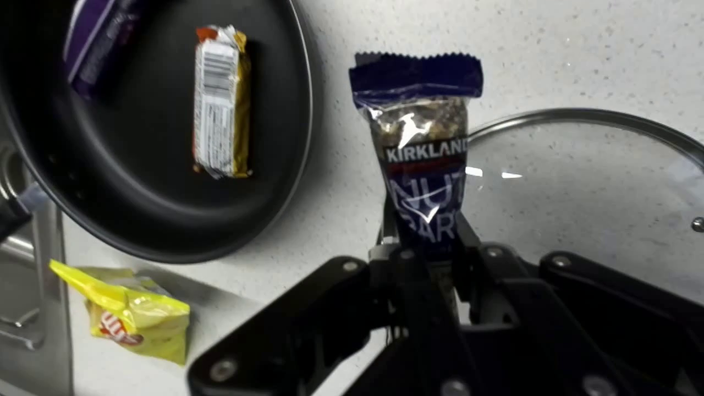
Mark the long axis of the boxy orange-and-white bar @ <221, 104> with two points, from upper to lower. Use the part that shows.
<223, 24> and <220, 178>

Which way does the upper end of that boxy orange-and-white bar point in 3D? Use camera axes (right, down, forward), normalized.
x=0.13, y=-0.93, z=-0.35

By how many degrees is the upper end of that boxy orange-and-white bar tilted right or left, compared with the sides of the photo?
1° right

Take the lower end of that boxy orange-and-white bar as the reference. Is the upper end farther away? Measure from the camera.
No

